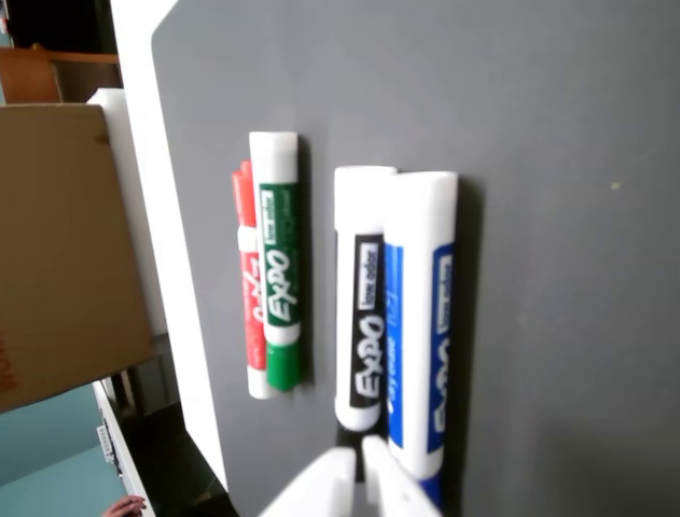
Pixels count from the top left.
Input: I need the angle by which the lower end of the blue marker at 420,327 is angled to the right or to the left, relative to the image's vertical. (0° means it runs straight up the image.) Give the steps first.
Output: Ends: lower 415,505; upper 425,172
Result: To the left by 2 degrees.
